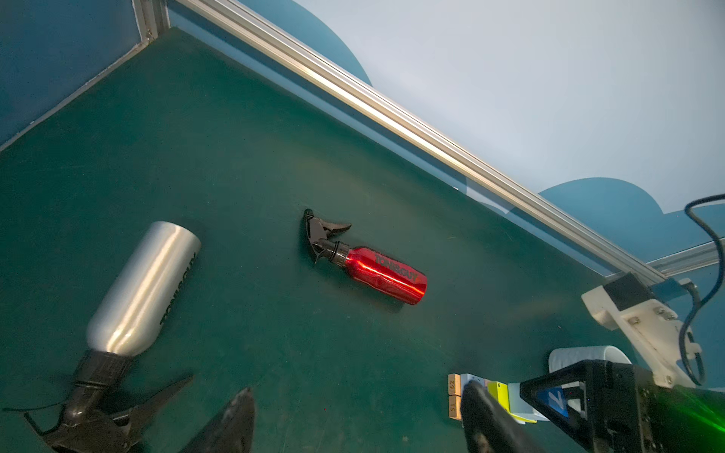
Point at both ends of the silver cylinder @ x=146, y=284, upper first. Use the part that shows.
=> x=179, y=226 and x=106, y=352
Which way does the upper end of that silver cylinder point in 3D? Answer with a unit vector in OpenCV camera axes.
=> x=0.15, y=-0.81, z=0.56
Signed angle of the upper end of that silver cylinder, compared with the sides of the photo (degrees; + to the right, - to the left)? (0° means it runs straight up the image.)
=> 30
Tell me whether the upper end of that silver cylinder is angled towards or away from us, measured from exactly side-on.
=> away
